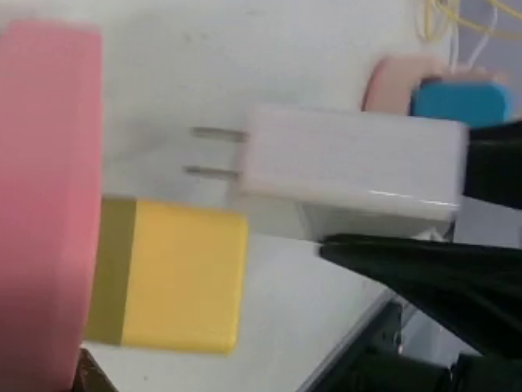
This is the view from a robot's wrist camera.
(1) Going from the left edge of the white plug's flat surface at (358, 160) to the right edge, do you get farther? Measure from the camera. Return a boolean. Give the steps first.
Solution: Normal (right, down, forward): [0.17, -0.28, -0.94]
Result: true
